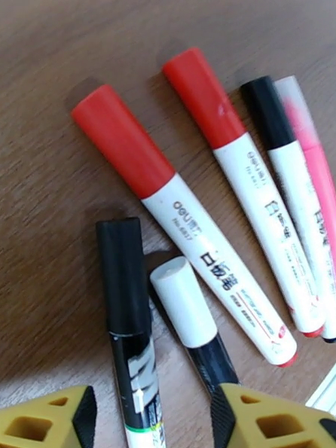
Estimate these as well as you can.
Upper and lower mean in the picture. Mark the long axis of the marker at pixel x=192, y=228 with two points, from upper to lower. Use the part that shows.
x=89, y=94 and x=288, y=365
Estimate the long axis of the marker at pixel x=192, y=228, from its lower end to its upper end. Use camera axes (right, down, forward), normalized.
[-0.58, -0.76, -0.30]
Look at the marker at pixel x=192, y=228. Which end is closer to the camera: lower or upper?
the upper end
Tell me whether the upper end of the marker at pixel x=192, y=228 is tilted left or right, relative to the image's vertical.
left
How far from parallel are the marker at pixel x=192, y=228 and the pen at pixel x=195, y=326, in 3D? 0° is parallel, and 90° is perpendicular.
15 degrees
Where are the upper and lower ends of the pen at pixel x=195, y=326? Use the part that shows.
x=166, y=261 and x=223, y=390
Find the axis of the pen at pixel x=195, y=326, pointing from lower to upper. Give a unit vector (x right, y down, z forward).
[-0.38, -0.90, -0.21]
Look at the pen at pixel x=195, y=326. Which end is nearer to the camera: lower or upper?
the upper end
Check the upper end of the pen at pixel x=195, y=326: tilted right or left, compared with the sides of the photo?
left
